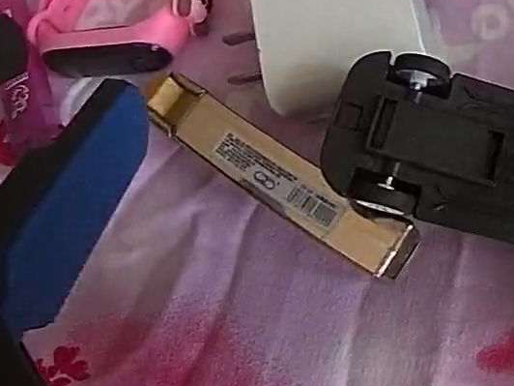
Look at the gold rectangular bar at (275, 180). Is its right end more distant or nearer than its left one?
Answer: Nearer.
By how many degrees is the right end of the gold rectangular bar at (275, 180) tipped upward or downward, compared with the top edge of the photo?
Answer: Down by 37°.
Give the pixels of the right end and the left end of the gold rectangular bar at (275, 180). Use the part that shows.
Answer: (404, 267) and (154, 81)
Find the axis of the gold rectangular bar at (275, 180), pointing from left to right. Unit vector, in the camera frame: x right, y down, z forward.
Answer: x=0.71, y=0.56, z=-0.43
